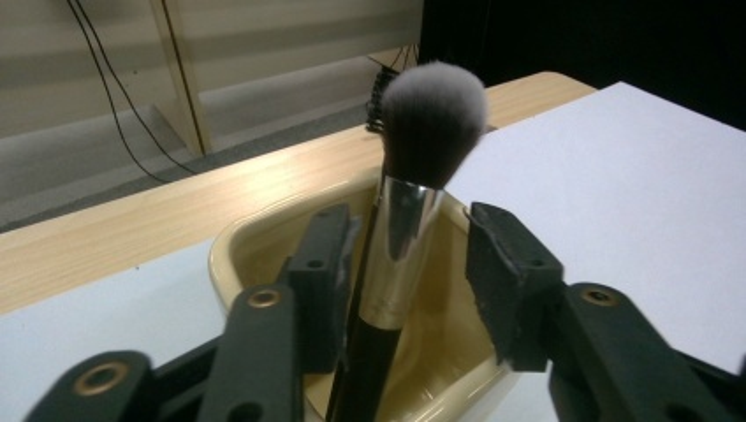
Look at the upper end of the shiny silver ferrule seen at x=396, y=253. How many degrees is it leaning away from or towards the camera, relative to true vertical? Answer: 31° away
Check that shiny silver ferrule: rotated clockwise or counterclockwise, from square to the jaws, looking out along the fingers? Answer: Clockwise
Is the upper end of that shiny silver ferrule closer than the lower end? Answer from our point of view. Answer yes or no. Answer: Yes
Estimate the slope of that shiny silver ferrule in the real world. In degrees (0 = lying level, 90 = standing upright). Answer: 59°
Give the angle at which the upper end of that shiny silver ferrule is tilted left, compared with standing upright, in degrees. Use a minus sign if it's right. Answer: -3
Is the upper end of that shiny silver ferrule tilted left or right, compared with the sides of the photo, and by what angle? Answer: 13° right
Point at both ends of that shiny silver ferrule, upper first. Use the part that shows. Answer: x=412, y=182 and x=379, y=327
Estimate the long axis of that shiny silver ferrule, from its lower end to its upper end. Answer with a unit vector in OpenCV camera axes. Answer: (0.20, -0.96, -0.21)
